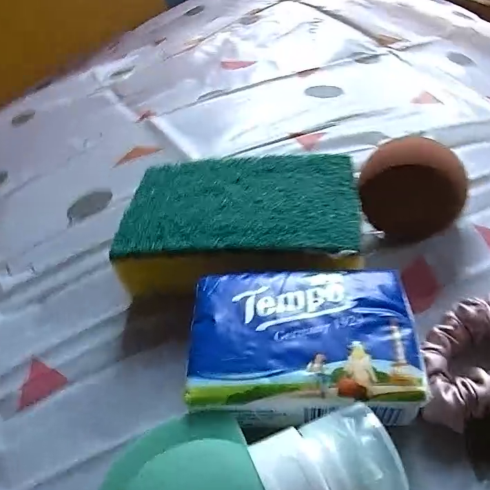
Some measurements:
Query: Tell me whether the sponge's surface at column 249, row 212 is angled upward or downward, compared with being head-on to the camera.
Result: up
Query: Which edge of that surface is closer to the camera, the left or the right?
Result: right
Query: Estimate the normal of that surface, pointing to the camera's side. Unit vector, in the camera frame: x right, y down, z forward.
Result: x=-0.14, y=-0.73, z=-0.67
